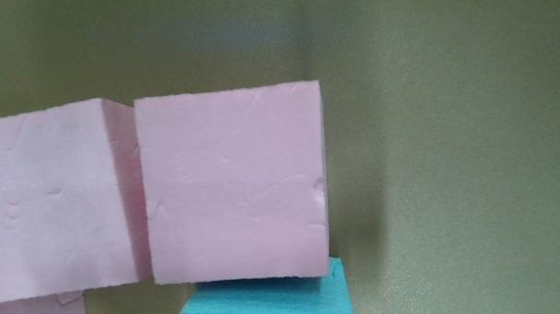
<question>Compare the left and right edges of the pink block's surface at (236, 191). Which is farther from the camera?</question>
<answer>left</answer>
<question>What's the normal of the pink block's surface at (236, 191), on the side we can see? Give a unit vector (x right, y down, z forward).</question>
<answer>[-0.13, -0.01, -0.99]</answer>
